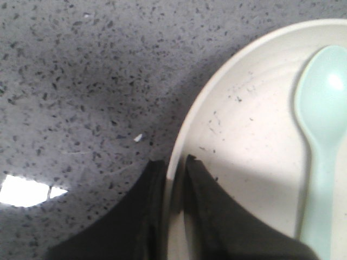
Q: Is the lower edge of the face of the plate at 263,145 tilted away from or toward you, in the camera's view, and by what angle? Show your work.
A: Normal (right, down, forward): [0.23, 0.00, -0.97]
Result: 3° away from me
